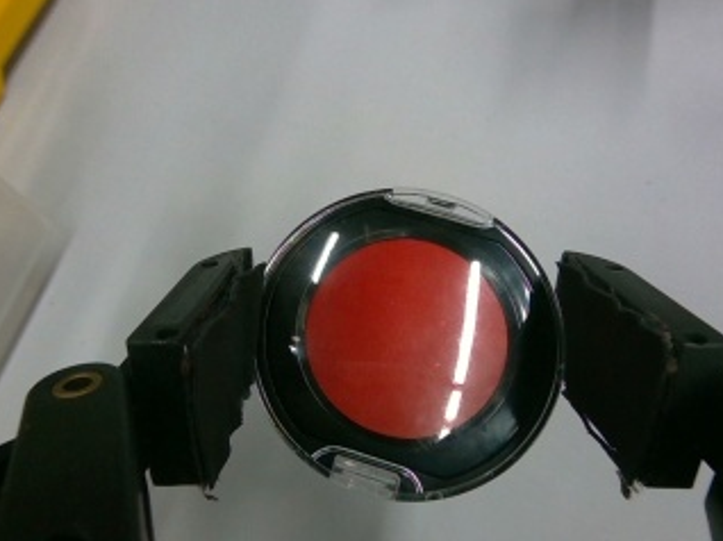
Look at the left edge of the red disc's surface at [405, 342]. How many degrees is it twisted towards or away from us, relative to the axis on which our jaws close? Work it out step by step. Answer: Normal (right, down, forward): x=0.04, y=-0.41, z=-0.91
Line between the fingertips: x=1.00, y=0.00, z=0.00
Result: 2° towards us
